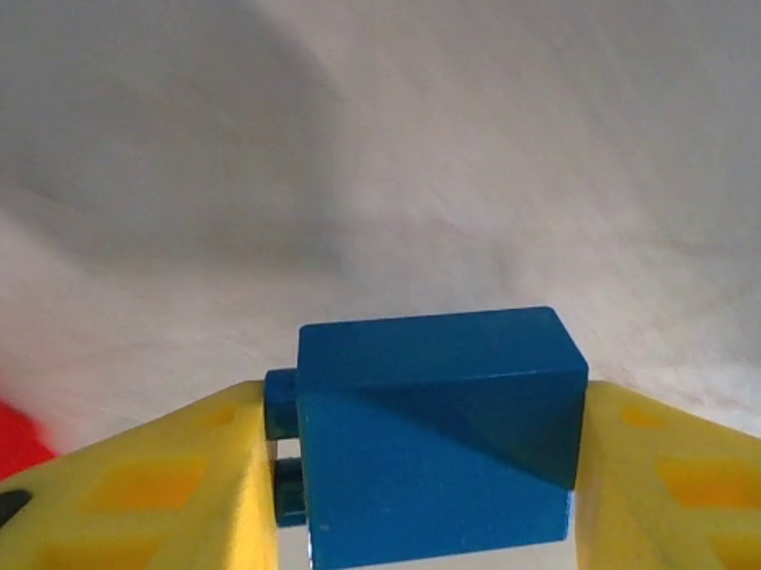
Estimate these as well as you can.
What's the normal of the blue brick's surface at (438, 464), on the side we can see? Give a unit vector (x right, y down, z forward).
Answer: (0.08, 0.47, -0.88)
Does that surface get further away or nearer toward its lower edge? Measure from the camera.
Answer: Further away.
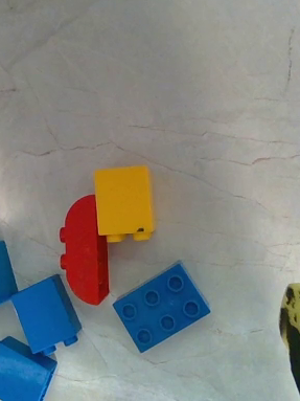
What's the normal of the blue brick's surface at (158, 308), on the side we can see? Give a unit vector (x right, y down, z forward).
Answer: (-0.08, -0.03, -1.00)
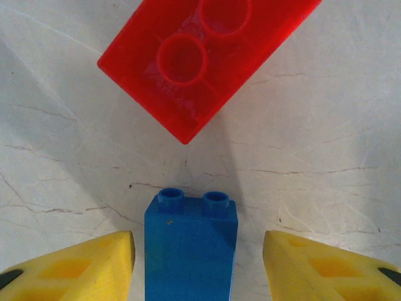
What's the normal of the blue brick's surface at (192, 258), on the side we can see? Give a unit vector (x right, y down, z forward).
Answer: (-0.05, 0.25, -0.97)
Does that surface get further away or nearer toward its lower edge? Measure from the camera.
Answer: Further away.
